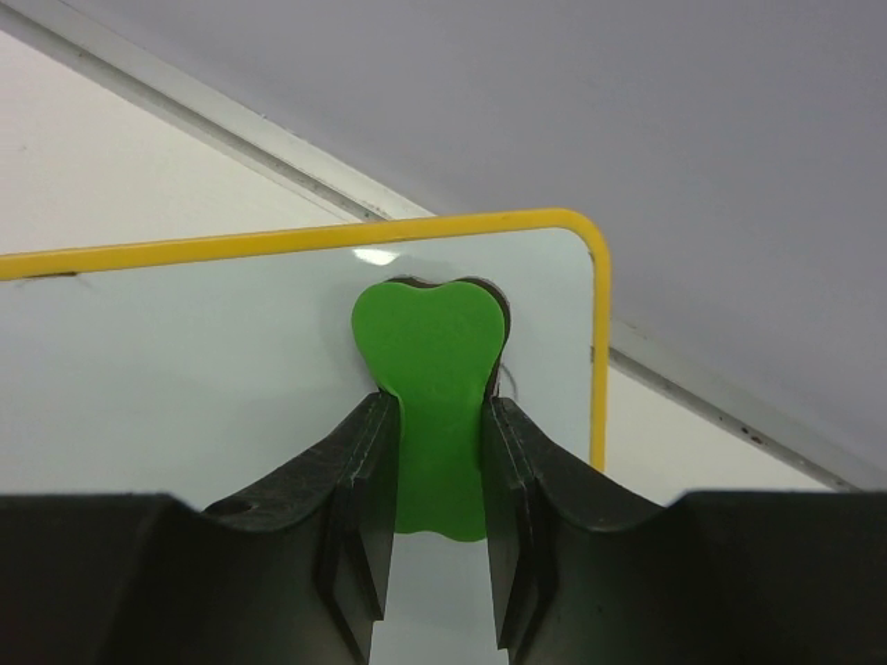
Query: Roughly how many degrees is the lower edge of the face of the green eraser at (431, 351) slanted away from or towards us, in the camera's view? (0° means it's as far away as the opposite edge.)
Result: Away by 8°.
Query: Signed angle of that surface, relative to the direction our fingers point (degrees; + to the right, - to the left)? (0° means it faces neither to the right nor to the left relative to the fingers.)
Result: -8
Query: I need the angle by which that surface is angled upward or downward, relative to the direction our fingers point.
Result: Up by 44°.
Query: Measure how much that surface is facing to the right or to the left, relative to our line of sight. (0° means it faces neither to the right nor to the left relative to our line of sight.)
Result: Left by 7°.
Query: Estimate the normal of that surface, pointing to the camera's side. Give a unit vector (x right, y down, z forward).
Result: (-0.09, 0.10, -0.99)
